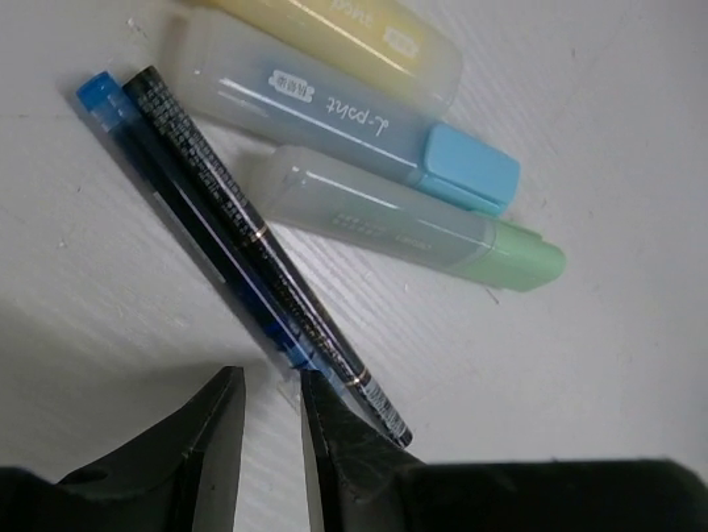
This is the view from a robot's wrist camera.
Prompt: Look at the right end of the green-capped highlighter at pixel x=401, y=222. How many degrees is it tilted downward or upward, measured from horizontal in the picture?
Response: 19° downward

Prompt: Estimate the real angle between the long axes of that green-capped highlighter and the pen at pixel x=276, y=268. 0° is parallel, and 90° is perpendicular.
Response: 36°

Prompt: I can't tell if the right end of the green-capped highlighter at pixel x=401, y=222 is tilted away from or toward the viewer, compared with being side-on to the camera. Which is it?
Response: away from the viewer

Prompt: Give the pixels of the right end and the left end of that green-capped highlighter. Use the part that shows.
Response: x=560, y=277 and x=253, y=172

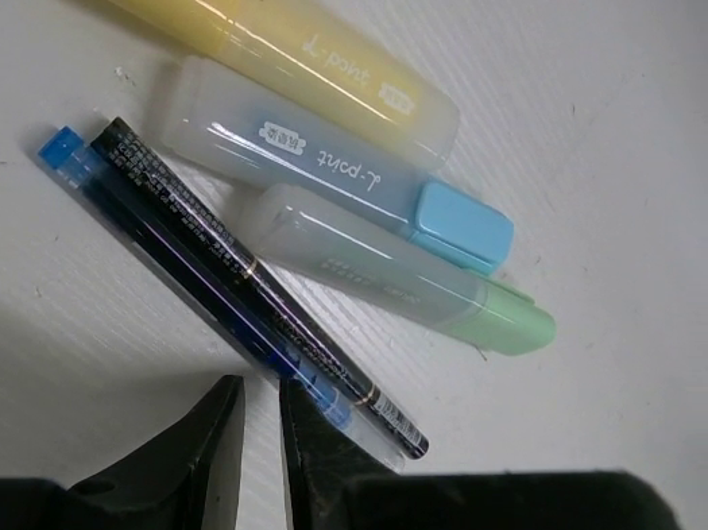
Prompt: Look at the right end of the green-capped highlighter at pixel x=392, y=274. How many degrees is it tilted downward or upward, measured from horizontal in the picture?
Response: 24° downward

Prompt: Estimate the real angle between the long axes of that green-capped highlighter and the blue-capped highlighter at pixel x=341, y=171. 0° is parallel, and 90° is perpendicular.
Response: 2°

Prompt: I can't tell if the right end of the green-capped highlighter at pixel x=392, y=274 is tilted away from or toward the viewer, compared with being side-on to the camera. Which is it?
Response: away from the viewer

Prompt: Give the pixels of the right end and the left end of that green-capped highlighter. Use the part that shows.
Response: x=550, y=345 and x=245, y=208

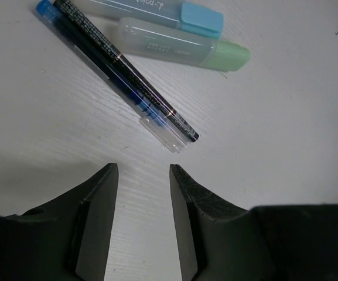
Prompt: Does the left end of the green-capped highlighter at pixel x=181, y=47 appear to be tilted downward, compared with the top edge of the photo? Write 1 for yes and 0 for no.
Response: 0

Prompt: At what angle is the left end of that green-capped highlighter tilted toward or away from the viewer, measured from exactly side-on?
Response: 33° toward the viewer

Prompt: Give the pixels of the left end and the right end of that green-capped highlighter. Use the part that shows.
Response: x=114, y=33 and x=248, y=61

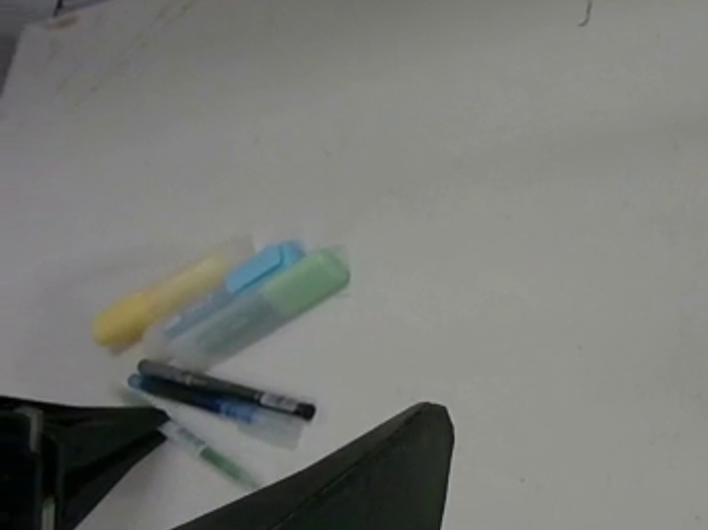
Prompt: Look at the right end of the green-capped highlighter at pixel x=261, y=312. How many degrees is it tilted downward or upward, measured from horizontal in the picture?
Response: 31° upward

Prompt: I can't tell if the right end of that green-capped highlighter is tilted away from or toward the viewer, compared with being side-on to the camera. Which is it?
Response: toward the viewer

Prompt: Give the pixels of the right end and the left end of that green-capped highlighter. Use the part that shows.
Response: x=347, y=260 and x=169, y=367

